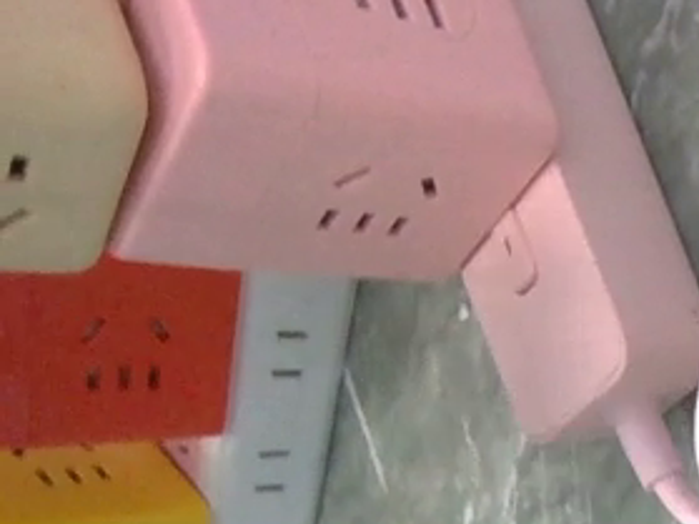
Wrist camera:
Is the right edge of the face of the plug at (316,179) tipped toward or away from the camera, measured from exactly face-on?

away from the camera

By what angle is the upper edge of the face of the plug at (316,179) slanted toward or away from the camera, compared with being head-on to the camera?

48 deg toward the camera

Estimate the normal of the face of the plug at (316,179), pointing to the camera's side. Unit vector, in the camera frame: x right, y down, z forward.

x=0.32, y=0.74, z=-0.60

